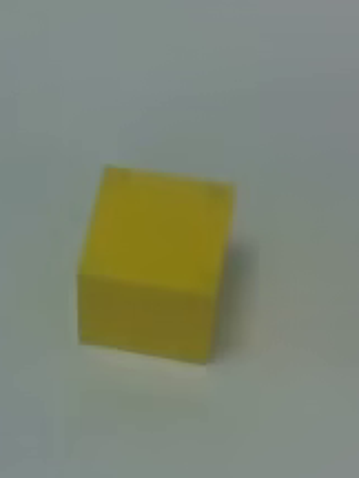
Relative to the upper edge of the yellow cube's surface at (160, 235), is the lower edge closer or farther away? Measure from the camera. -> closer
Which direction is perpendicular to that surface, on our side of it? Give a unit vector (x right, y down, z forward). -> x=0.09, y=-0.59, z=-0.80
